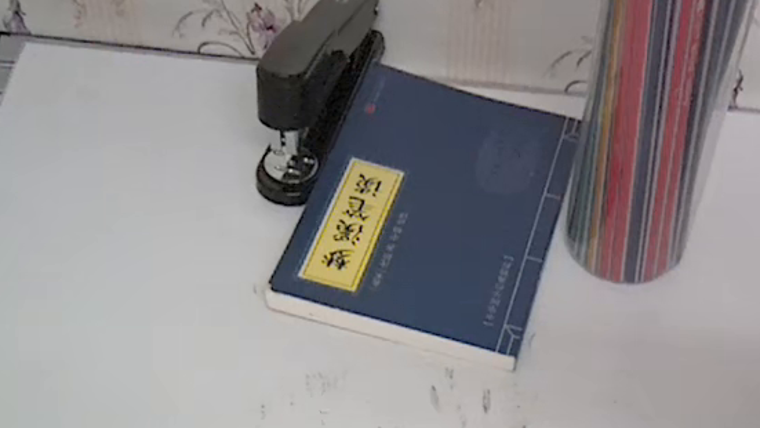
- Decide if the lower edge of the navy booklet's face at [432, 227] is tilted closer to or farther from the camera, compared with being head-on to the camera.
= closer to the camera
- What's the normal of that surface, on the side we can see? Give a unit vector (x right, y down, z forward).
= [0.01, -0.78, -0.63]
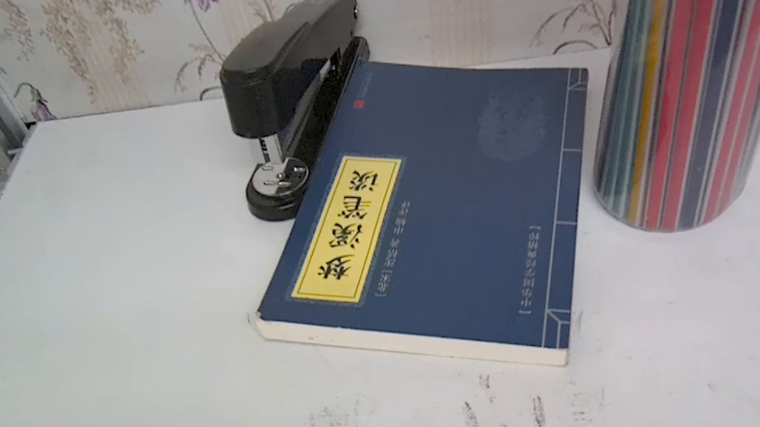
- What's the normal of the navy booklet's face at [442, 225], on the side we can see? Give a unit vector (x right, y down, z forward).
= [-0.13, -0.78, -0.61]
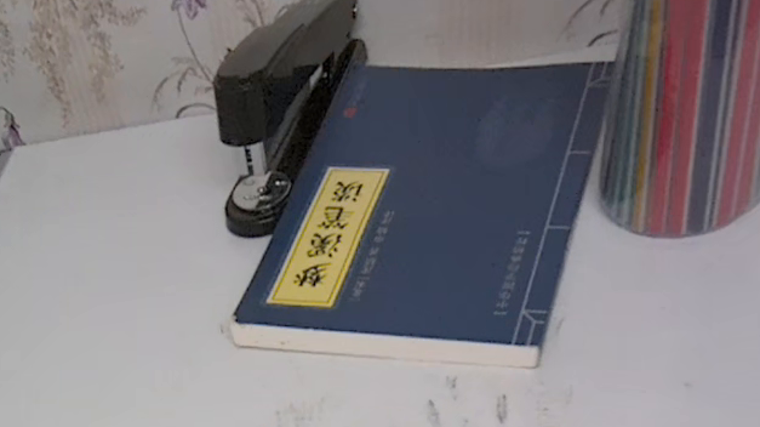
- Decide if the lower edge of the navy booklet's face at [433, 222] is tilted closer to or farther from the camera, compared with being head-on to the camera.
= closer to the camera
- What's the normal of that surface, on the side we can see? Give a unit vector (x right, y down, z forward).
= [-0.09, -0.84, -0.53]
